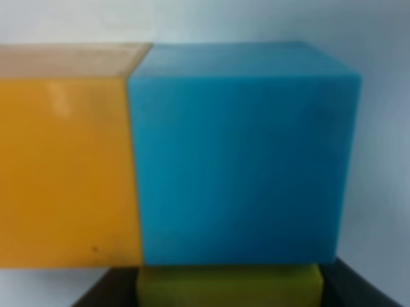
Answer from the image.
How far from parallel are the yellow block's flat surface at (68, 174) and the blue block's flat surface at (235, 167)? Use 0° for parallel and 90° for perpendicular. 1°
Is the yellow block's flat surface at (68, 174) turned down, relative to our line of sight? Yes
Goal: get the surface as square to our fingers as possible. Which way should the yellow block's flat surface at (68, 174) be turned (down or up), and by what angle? 0°
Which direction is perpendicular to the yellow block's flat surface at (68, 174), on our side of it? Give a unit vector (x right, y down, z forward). x=0.02, y=0.38, z=-0.93
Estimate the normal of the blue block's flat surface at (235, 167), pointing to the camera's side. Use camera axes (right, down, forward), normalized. x=0.04, y=0.38, z=-0.93
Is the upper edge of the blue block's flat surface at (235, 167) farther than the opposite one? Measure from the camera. No
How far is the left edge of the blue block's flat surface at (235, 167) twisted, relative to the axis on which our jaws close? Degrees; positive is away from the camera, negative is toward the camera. -2
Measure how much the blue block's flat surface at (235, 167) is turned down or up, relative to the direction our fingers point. 0°
